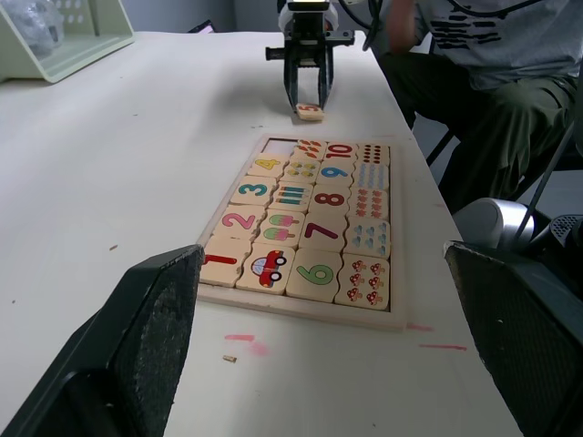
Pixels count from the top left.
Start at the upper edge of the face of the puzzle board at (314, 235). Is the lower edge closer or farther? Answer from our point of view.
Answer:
closer
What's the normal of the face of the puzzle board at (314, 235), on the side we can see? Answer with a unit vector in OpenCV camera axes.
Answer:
[-0.01, -0.78, -0.62]
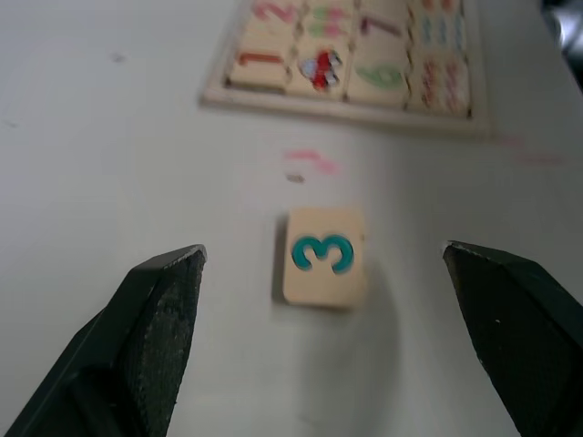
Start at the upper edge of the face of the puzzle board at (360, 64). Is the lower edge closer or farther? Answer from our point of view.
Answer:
closer
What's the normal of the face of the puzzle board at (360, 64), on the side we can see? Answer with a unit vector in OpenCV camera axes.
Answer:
[0.01, -0.46, -0.89]
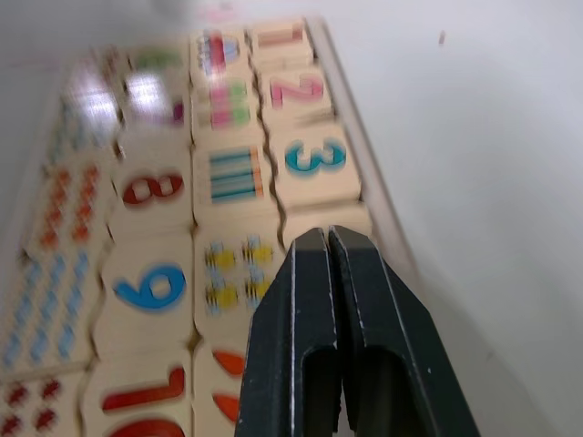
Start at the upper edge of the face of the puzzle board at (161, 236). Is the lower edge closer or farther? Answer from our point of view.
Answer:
closer
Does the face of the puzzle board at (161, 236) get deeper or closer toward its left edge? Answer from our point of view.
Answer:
deeper
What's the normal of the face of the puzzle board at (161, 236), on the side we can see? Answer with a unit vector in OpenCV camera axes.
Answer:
[-0.08, -0.51, -0.86]
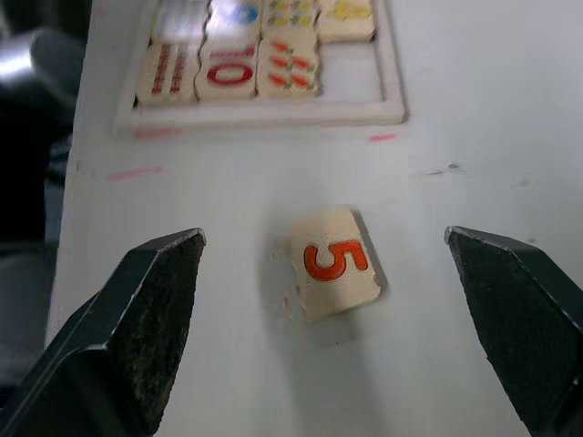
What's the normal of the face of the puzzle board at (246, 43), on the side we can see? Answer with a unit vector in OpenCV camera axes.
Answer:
[-0.02, -0.36, -0.93]
